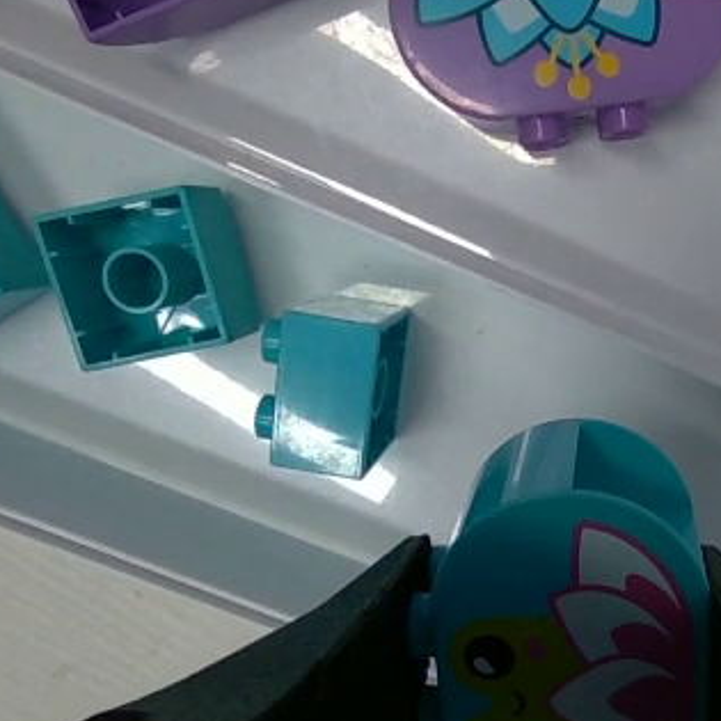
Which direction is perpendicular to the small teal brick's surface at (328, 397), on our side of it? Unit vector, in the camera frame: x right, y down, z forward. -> (-0.26, 0.14, -0.96)
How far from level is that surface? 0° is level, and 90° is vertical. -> 3°
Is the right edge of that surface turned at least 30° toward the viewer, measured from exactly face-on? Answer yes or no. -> no
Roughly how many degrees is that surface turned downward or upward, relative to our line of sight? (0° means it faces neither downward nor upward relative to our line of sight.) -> 11° down
